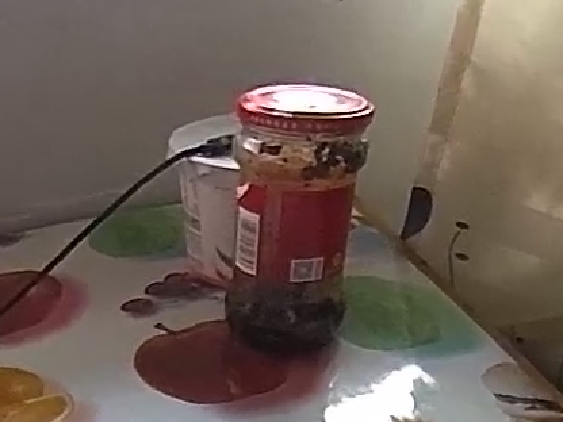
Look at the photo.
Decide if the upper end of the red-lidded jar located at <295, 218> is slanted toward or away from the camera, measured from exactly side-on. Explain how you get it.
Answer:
Ends: upper <305, 84>; lower <289, 353>
Axis, lower to upper (right, down, forward): [0.02, -0.93, -0.37]
Result: toward
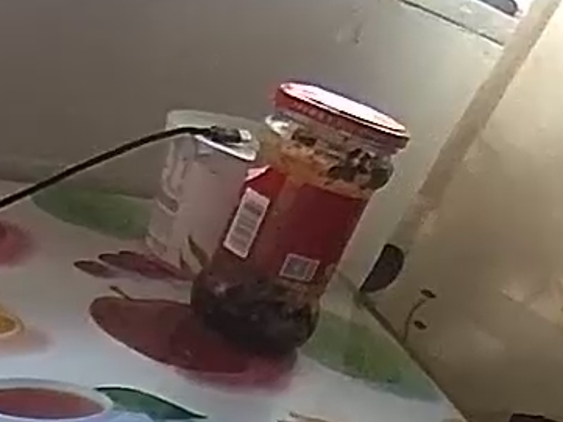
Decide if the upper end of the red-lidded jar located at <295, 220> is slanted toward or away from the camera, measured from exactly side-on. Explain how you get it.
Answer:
Ends: upper <351, 99>; lower <242, 345>
Axis, lower to upper (right, down, forward): [0.36, -0.91, -0.22]
Result: toward
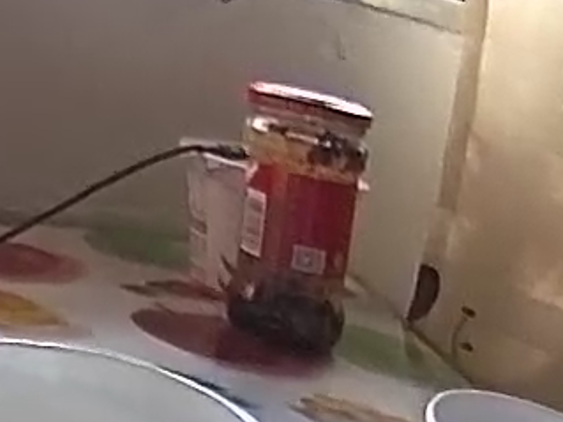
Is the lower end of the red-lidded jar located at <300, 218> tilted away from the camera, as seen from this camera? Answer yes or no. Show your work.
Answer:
Ends: lower <285, 347>; upper <309, 89>
Axis, upper to lower (right, down, forward): [-0.15, 0.98, 0.15]
Result: yes
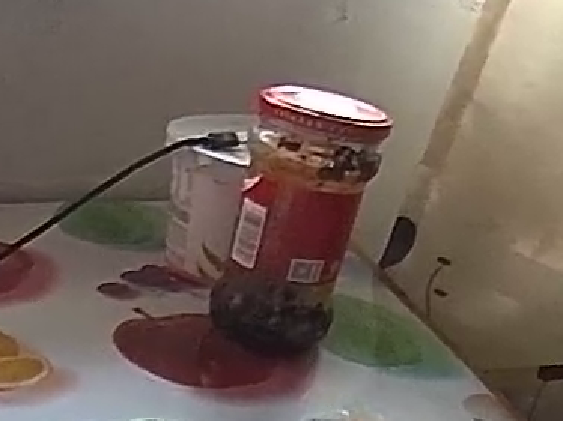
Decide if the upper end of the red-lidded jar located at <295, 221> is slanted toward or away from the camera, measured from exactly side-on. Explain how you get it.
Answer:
Ends: upper <332, 92>; lower <260, 352>
Axis, lower to upper (right, down, forward): [0.22, -0.93, -0.30]
Result: toward
